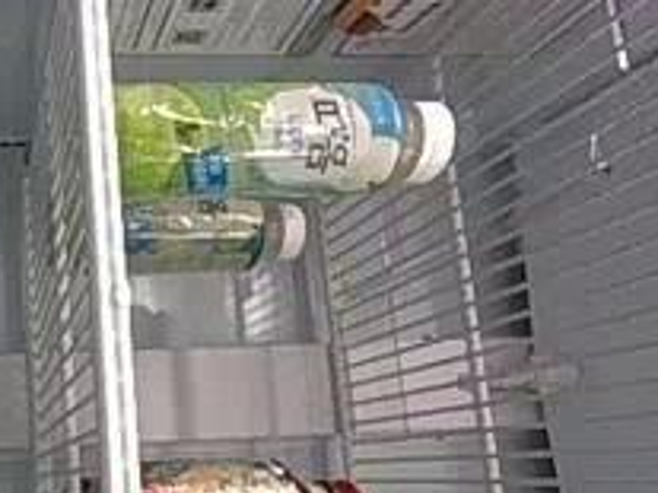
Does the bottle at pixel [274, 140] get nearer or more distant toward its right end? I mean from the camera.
more distant

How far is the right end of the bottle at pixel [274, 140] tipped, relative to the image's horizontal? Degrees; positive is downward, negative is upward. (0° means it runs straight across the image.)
-4

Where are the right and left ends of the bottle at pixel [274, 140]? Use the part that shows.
[457, 128] and [115, 150]

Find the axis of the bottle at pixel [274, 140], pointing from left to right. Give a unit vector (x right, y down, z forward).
[0.88, -0.04, 0.47]

